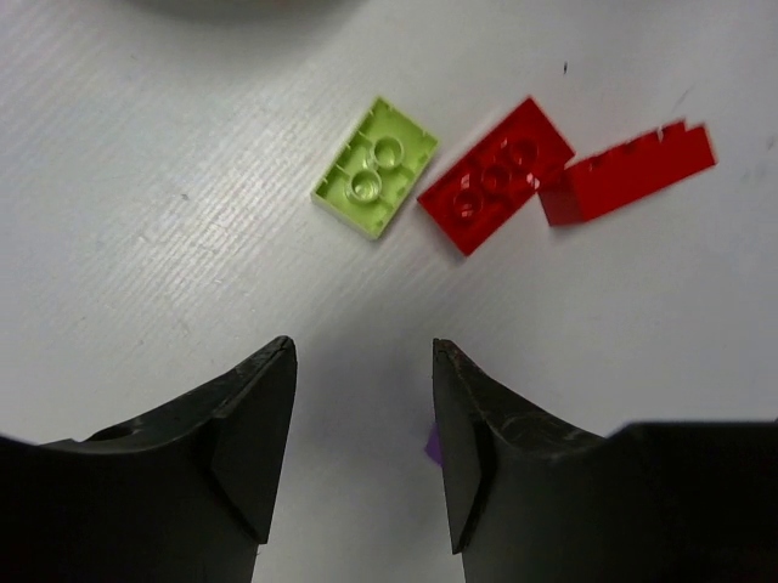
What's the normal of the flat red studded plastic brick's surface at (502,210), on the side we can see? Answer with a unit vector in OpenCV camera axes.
(0.14, 0.05, -0.99)
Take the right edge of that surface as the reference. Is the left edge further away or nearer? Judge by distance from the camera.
Nearer
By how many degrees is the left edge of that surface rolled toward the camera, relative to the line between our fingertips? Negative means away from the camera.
7
